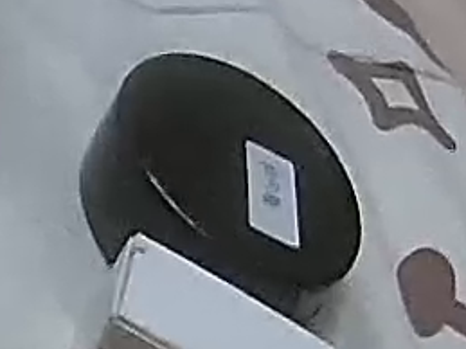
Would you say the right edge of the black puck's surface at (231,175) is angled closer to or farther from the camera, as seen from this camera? farther
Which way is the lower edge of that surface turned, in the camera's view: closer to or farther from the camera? closer
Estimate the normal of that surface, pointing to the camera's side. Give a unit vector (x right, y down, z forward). x=0.48, y=-0.65, z=-0.59
